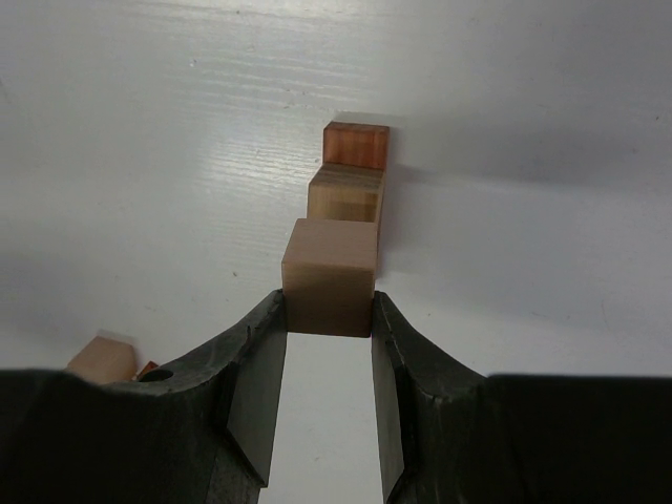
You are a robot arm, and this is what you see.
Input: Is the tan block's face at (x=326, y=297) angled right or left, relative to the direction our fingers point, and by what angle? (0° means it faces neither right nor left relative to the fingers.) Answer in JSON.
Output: {"direction": "left", "degrees": 5}
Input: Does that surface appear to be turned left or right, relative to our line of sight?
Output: Left.
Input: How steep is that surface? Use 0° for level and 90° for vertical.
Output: 6 degrees.
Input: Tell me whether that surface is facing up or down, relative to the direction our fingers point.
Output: Up.
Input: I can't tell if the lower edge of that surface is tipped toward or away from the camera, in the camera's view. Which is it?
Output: Away.
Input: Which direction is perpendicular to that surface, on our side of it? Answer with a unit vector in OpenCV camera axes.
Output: [-0.11, 0.43, -0.90]
